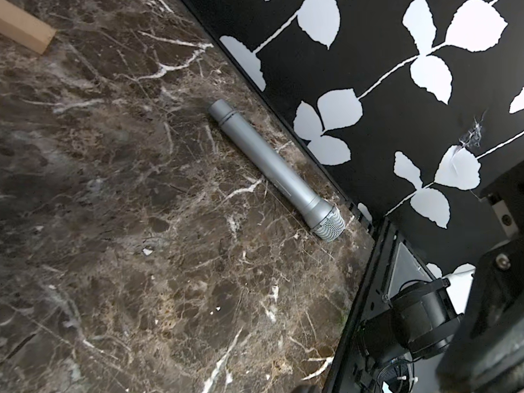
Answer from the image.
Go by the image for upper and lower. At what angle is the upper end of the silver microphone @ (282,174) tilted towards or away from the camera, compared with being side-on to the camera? away by 4 degrees
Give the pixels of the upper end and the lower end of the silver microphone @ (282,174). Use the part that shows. (213,102) and (339,235)
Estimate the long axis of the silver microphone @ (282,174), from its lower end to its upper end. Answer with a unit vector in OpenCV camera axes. (-0.69, -0.72, 0.07)
